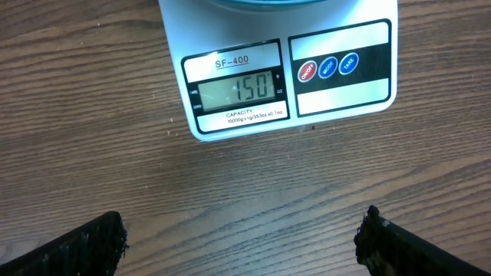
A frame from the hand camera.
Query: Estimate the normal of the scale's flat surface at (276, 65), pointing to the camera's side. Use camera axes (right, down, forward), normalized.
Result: [0.01, 0.31, -0.95]
